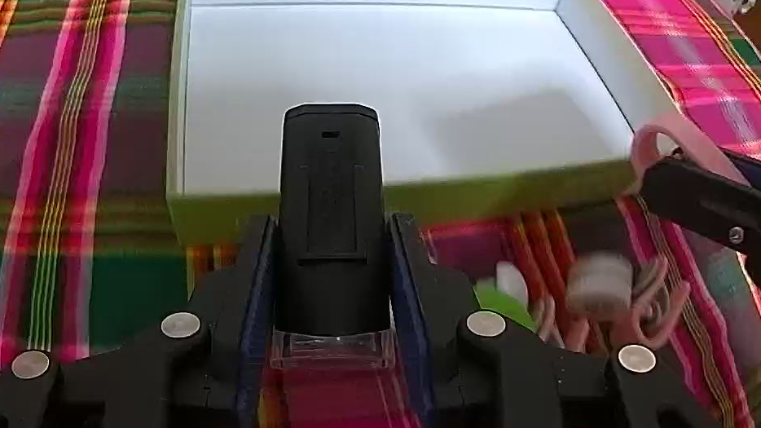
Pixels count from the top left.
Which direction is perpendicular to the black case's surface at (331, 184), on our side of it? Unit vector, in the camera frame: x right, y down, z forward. x=0.10, y=-0.45, z=-0.89
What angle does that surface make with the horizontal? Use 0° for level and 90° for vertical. 7 degrees.
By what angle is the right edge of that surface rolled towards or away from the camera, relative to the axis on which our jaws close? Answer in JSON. {"direction": "none", "degrees": 0}
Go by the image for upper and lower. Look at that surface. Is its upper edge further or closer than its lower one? Further.
